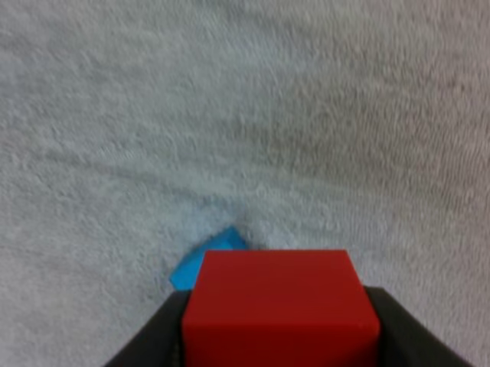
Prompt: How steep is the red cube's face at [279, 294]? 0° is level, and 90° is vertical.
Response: 84°

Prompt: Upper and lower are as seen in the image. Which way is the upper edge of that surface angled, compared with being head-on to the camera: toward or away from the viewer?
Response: away

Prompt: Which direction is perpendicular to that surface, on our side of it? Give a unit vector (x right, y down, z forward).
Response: [0.02, -0.96, -0.27]

